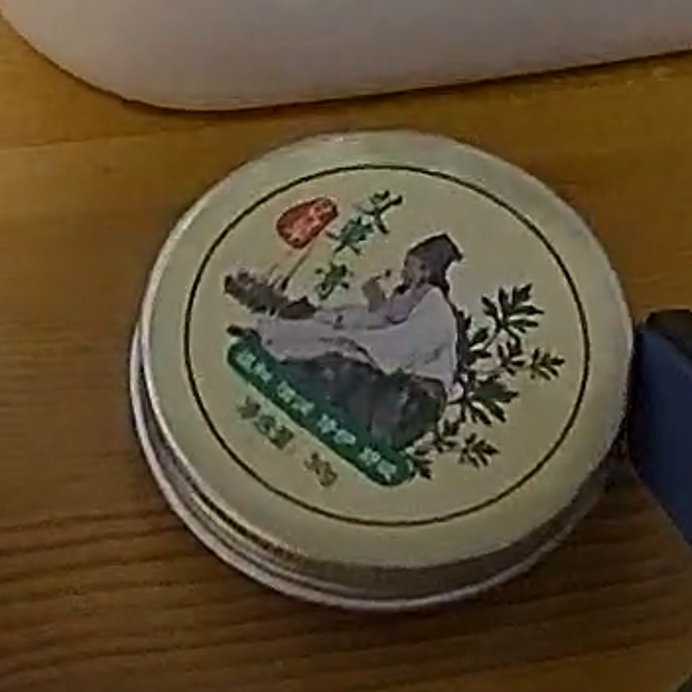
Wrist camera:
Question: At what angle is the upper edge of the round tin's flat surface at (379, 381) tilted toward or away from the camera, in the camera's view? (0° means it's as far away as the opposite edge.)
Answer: 20 degrees away from the camera

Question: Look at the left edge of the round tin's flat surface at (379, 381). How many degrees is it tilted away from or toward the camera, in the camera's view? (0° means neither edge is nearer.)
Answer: 4 degrees toward the camera

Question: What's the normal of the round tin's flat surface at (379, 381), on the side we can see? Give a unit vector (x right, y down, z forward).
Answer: [0.05, -0.36, -0.93]

